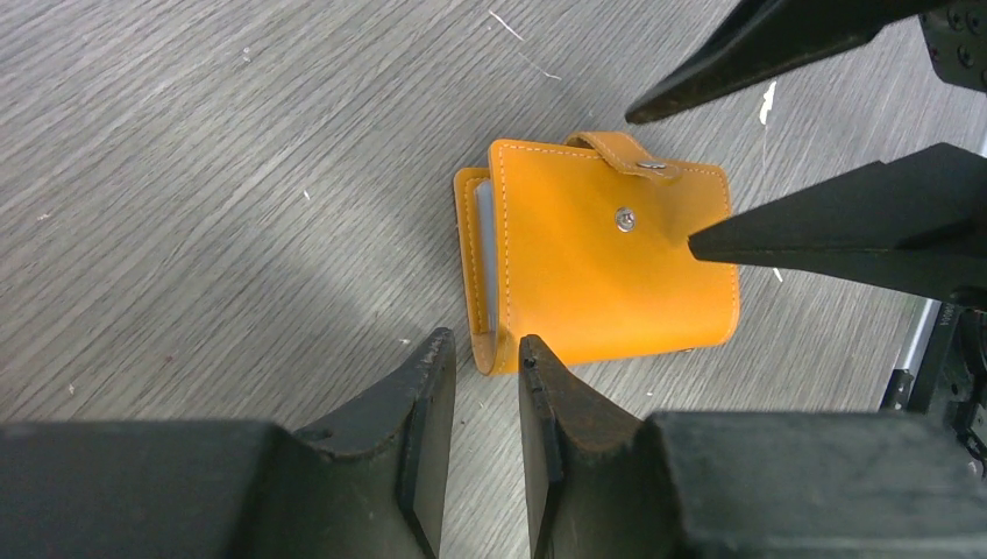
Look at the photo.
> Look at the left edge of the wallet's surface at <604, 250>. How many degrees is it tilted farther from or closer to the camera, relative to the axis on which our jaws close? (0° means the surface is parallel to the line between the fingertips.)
closer to the camera by 24°
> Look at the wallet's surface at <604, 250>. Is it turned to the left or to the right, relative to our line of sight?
to the right
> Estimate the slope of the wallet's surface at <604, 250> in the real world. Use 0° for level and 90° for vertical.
3°
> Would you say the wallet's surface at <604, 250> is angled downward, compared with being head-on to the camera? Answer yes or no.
no
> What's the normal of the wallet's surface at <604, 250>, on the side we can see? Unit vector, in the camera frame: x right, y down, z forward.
x=0.40, y=-0.10, z=-0.91
